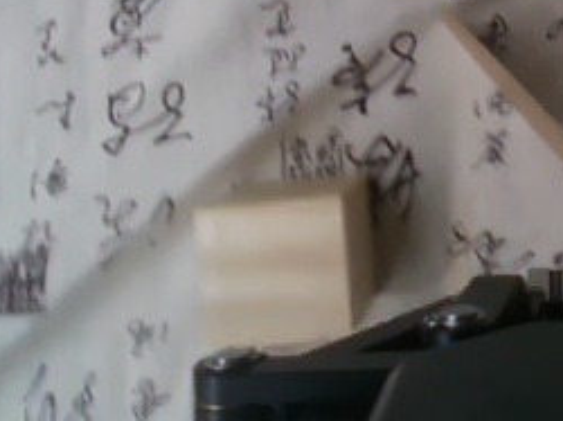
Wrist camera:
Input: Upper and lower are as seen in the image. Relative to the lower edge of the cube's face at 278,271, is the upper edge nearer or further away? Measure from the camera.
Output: nearer
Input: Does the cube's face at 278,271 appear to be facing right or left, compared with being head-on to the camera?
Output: left
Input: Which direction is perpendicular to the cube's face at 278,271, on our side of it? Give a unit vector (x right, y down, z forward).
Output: x=-0.35, y=0.16, z=-0.92
